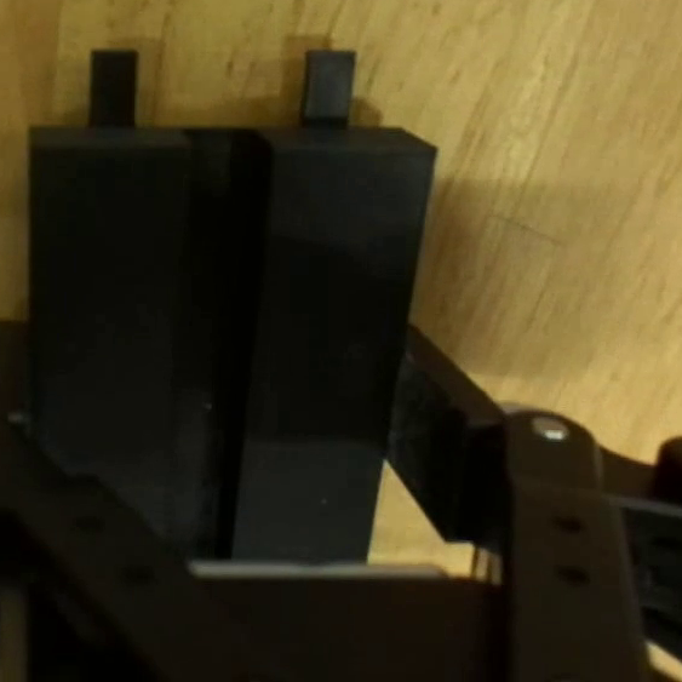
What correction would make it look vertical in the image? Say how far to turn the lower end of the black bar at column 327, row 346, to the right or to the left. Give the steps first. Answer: Ends: lower column 298, row 572; upper column 355, row 126
Result: turn it right by 7 deg
